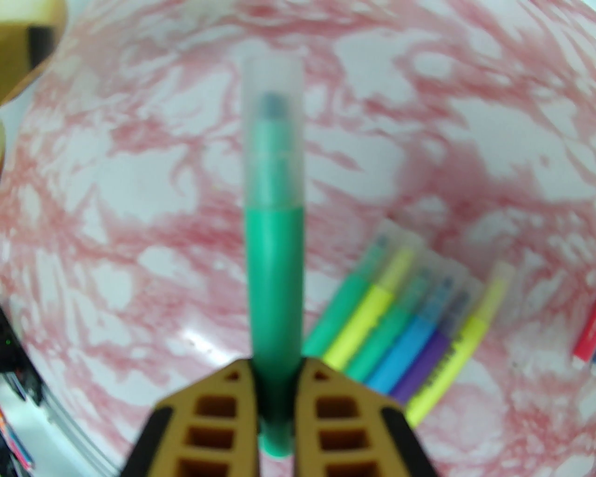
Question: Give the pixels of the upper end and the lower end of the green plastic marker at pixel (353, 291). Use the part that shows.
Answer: (394, 222) and (307, 356)

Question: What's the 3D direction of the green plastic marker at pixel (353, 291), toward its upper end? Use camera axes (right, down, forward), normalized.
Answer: (0.54, -0.84, 0.01)

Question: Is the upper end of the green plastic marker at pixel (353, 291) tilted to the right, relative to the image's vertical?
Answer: yes

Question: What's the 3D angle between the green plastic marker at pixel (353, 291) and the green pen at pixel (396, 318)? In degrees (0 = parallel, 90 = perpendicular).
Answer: 2 degrees

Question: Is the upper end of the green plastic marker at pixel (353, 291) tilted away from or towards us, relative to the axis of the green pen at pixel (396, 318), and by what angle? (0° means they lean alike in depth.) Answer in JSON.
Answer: {"direction": "away", "degrees": 1}

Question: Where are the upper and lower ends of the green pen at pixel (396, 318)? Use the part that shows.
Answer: (437, 254) and (351, 378)

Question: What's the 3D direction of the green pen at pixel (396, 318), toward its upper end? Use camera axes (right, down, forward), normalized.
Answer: (0.55, -0.83, -0.01)

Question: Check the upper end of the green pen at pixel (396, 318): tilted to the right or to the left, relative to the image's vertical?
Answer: right

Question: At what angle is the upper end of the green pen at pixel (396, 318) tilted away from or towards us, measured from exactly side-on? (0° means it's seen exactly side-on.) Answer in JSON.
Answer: {"direction": "towards", "degrees": 3}

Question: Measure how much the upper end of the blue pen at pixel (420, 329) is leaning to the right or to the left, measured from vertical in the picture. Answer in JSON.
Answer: {"direction": "right", "degrees": 34}

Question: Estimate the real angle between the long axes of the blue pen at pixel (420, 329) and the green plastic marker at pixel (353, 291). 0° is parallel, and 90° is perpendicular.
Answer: 1 degree

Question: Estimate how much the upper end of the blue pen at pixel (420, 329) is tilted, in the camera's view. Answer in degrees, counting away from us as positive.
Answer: -2

